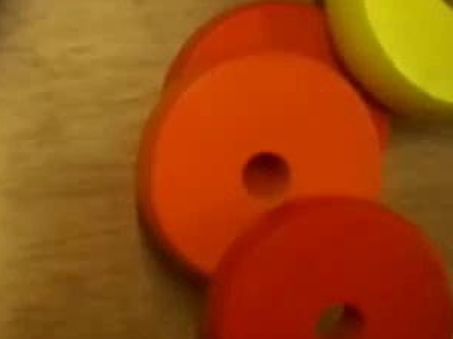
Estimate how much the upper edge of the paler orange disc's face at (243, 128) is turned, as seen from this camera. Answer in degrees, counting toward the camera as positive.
0
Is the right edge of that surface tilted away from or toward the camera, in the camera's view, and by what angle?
Away by 15 degrees.
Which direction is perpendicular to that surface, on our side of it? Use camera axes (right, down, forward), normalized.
[0.24, 0.04, -0.97]
